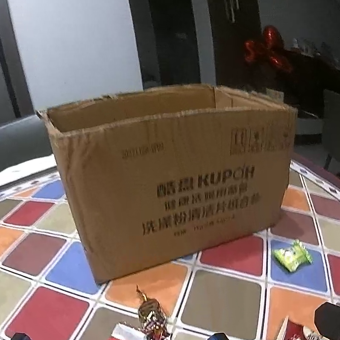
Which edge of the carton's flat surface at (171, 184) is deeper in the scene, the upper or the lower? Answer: The lower edge
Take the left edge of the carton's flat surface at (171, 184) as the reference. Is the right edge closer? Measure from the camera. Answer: Nope
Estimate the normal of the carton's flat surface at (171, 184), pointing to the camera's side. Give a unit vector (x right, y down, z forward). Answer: (0.44, 0.39, -0.81)
